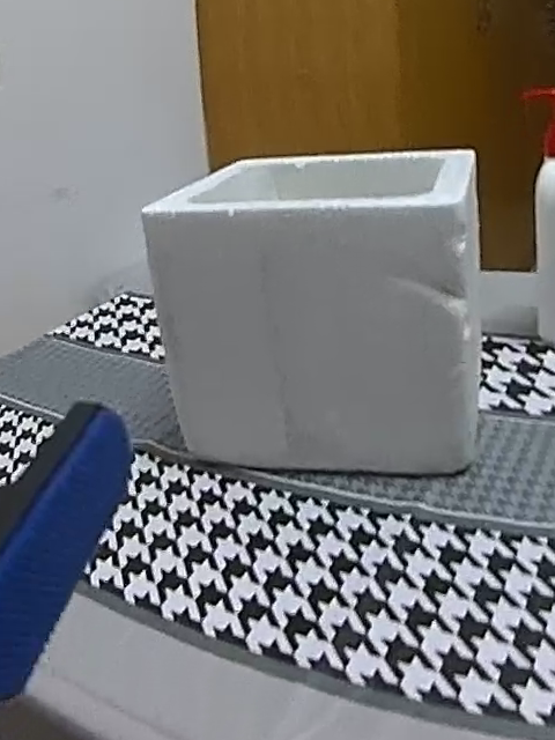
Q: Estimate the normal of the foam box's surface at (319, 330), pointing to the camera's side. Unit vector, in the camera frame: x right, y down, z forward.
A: [-0.28, 0.43, -0.86]
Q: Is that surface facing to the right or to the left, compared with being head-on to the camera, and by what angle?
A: To the left by 14°.
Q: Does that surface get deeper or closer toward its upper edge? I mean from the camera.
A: Closer.
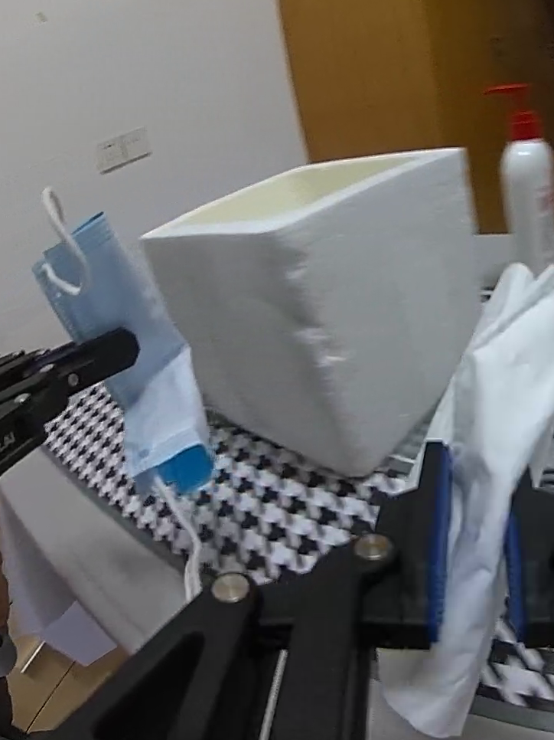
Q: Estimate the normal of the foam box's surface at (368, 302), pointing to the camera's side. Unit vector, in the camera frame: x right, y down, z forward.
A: [0.60, 0.19, -0.78]
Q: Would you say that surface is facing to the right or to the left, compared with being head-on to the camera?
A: To the right.
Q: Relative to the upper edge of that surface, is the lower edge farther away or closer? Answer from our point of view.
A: Farther away.
